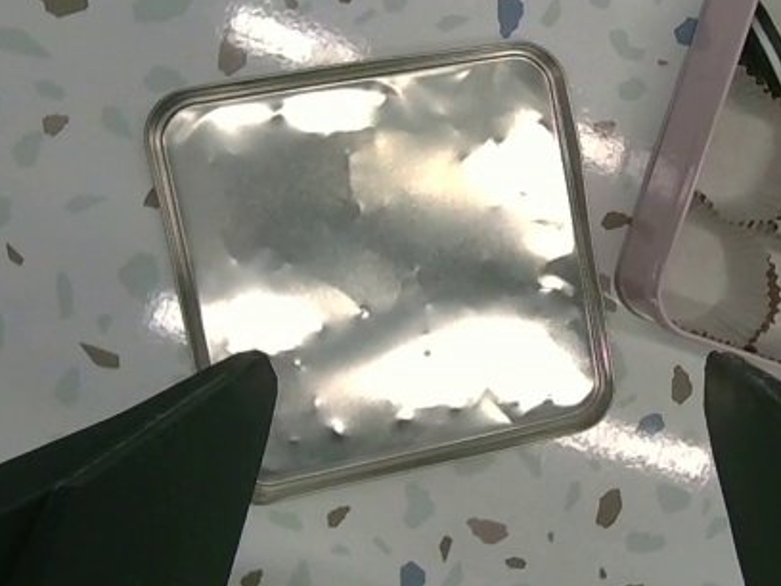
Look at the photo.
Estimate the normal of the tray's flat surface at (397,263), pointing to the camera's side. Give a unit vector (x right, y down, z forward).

x=0.00, y=0.13, z=-0.99

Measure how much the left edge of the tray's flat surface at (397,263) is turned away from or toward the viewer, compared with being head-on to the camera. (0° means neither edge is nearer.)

0 degrees

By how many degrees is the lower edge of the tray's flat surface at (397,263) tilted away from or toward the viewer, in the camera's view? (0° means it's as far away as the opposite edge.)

5 degrees away

